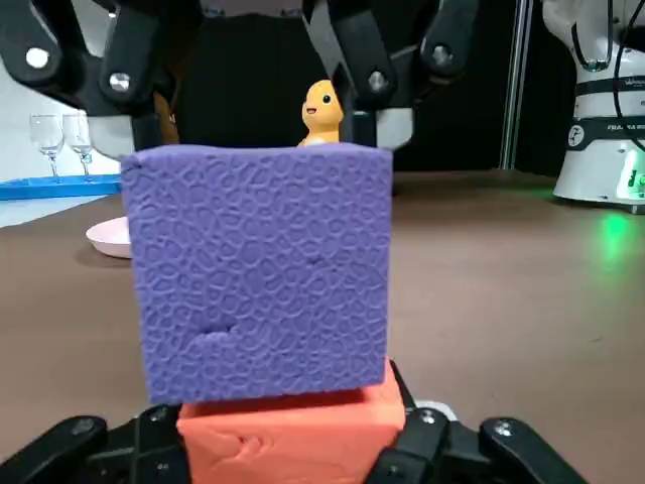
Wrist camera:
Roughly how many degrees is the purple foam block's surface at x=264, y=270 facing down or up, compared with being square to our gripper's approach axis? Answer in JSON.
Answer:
{"direction": "down", "degrees": 10}
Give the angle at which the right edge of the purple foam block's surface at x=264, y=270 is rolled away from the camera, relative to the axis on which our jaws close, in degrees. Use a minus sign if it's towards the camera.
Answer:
1
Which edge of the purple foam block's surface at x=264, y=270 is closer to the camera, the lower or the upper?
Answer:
The upper edge
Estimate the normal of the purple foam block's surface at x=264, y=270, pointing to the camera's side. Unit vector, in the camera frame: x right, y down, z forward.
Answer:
[-0.01, 0.28, -0.96]
